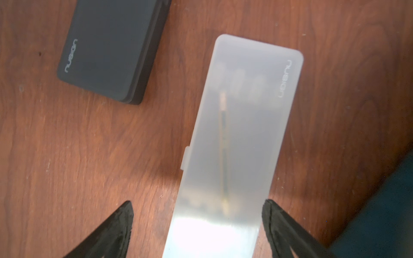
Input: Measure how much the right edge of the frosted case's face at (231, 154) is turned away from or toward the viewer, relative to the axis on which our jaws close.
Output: toward the viewer by 4°
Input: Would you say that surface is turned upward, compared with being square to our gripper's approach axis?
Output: yes
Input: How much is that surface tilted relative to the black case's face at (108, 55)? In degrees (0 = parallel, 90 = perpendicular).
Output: 4°
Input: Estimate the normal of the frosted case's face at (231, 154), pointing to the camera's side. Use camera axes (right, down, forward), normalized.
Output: x=-0.02, y=-0.03, z=-1.00
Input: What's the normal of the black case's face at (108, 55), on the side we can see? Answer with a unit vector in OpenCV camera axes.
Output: x=0.04, y=0.01, z=-1.00
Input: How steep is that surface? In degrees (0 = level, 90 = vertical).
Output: 4°
